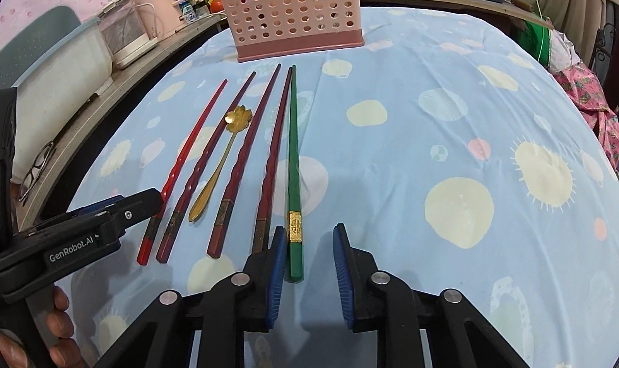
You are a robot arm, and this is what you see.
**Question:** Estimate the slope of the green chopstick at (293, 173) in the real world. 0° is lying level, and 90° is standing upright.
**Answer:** 1°

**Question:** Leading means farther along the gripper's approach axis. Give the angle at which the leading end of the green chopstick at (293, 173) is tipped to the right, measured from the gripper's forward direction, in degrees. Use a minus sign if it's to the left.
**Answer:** -4

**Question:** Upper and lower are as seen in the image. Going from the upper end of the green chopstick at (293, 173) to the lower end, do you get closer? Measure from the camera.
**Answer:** Yes

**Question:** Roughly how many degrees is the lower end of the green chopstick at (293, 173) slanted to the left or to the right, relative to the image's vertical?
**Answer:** Right by 1°

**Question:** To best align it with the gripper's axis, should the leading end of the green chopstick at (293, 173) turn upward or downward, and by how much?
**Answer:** Turn it down by 35°

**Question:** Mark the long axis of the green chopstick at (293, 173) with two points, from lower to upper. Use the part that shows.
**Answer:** (296, 282) and (293, 65)

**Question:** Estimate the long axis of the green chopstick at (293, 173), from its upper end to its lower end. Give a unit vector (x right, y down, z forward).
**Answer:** x=0.05, y=0.78, z=-0.62

